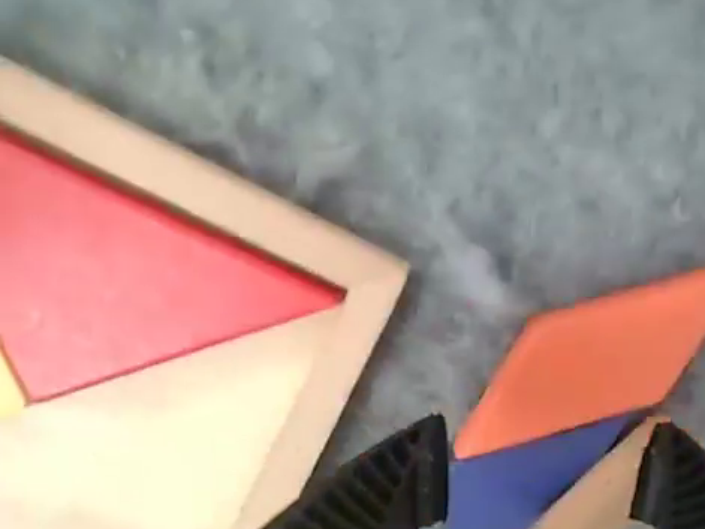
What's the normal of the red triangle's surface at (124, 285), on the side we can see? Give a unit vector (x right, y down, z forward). (-0.13, 0.15, -0.98)
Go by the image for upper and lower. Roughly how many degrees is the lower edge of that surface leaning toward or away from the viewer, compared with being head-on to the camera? 12° away
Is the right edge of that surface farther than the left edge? No
